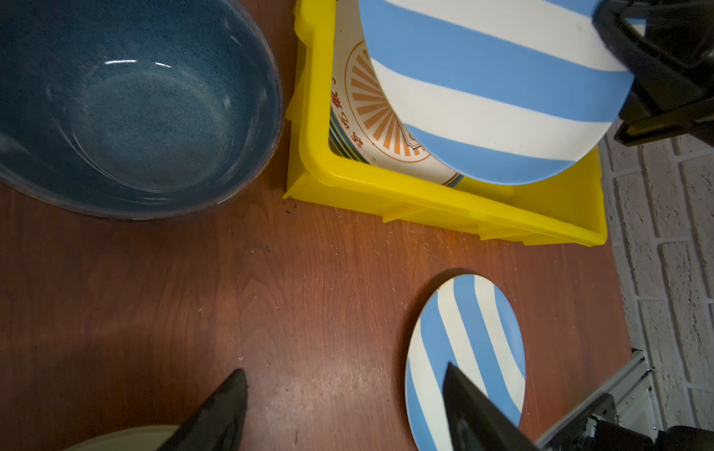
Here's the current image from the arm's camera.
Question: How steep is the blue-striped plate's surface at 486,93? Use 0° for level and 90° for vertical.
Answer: 20°

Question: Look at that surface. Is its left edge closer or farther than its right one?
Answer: closer

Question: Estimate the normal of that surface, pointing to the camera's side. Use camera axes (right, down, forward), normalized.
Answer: (0.27, 0.06, -0.96)

